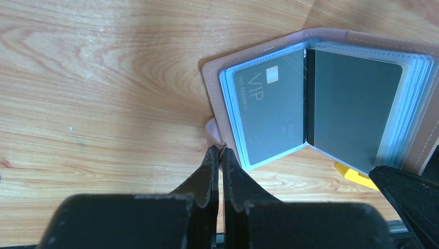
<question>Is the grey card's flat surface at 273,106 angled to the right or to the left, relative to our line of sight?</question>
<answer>Right.</answer>
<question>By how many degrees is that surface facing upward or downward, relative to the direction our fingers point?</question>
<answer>Up by 21 degrees.</answer>
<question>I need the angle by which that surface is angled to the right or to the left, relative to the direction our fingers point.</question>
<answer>Right by 16 degrees.</answer>
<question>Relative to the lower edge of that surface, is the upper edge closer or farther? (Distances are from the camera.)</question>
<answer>Closer.</answer>
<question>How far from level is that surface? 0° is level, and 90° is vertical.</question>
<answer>4 degrees.</answer>
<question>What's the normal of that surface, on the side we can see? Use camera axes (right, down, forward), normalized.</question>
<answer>[0.25, 0.48, -0.84]</answer>
